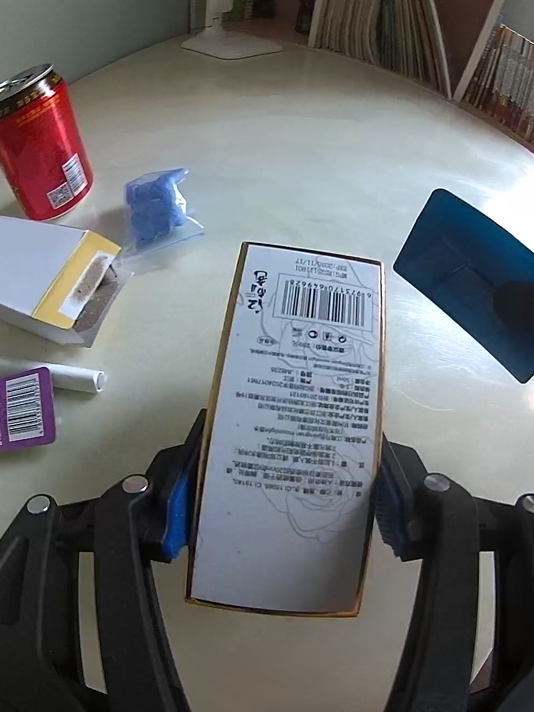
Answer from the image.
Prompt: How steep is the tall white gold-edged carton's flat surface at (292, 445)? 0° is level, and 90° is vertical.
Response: 4°

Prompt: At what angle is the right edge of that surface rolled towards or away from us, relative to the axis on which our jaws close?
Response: 4° away

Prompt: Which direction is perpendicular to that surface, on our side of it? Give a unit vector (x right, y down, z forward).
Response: (0.04, -0.31, -0.95)

